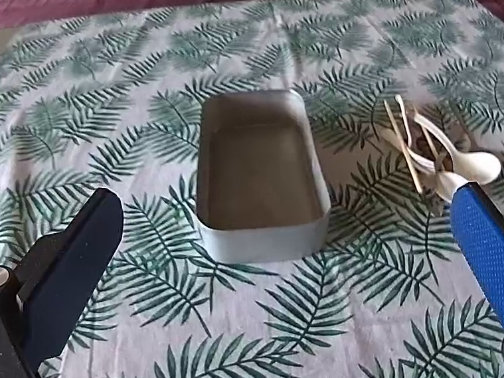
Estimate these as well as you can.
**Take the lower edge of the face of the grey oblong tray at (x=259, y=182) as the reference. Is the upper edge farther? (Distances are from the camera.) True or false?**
true

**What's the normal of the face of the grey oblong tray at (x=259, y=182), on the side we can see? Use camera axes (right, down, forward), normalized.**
[-0.05, -0.64, -0.77]

